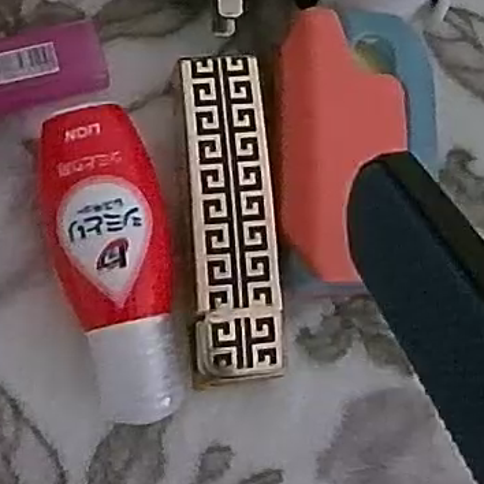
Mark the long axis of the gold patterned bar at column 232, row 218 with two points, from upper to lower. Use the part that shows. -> column 220, row 54 and column 238, row 381
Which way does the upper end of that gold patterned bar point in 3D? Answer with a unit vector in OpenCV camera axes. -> (-0.07, -0.98, 0.18)
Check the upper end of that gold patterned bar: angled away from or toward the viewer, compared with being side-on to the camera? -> away from the viewer
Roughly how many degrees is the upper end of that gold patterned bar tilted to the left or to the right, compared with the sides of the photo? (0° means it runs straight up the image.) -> 3° to the left
